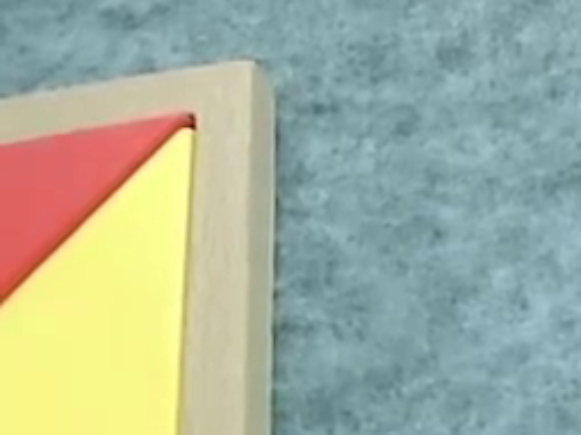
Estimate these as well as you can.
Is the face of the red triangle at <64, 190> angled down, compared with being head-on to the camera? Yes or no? no
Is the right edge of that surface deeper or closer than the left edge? closer
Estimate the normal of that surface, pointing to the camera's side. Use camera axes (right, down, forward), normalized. (-0.41, -0.44, -0.80)
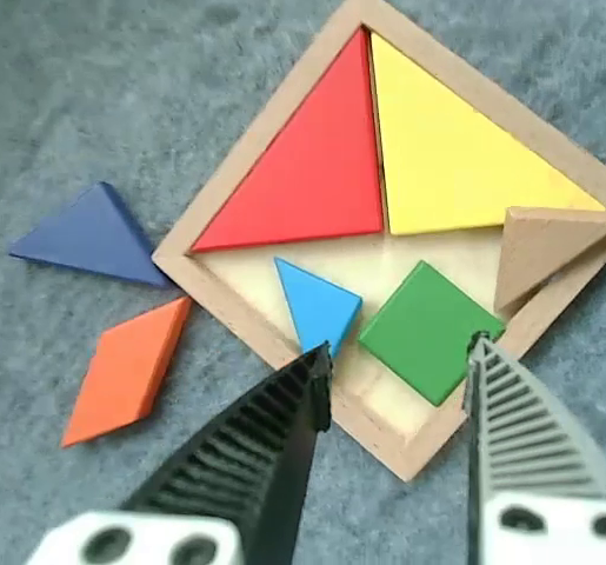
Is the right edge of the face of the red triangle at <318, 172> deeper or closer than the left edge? closer
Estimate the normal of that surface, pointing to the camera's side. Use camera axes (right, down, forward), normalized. (-0.28, -0.01, -0.96)
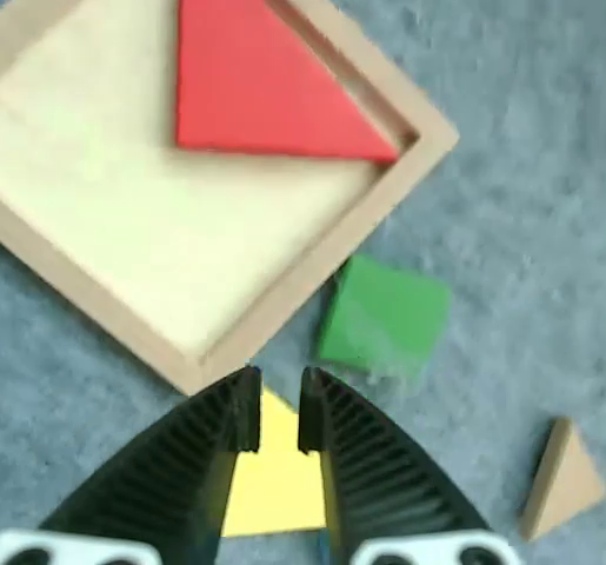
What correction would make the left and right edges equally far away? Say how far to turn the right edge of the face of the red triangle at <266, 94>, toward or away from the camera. turn it 8 degrees toward the camera
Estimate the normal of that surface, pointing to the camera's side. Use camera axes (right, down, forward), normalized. (0.19, 0.05, -0.98)
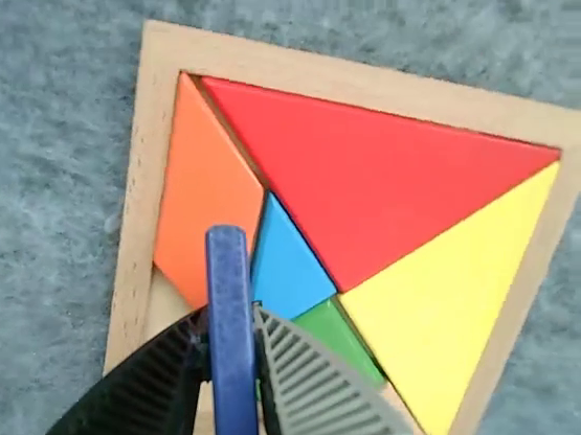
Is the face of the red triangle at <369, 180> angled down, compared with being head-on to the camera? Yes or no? yes
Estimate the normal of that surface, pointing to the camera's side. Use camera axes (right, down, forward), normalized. (0.17, 0.23, -0.96)
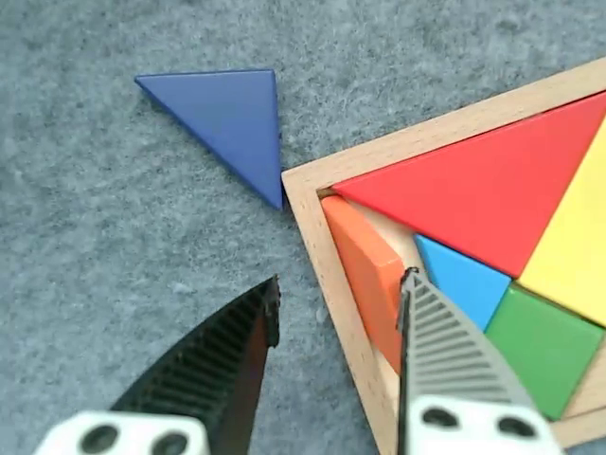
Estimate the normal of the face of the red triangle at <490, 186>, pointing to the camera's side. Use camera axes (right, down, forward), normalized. (-0.05, 0.05, -1.00)
